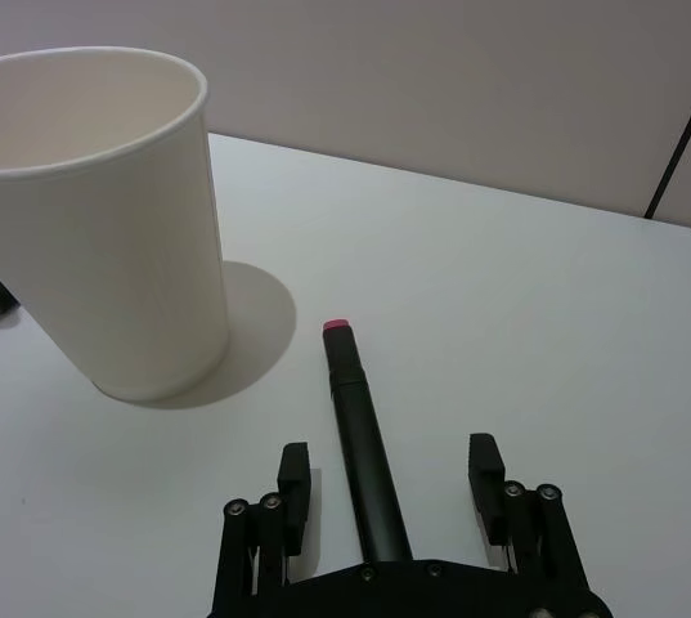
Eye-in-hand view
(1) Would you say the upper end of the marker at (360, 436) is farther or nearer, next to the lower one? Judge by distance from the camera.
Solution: Farther.
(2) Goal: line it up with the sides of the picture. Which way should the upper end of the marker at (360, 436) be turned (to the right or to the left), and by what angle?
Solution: Turn it 11 deg right.
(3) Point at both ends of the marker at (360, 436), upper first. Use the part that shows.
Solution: (337, 319) and (385, 565)
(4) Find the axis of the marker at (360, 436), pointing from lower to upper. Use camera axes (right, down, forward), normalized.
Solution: [-0.15, -0.70, 0.70]
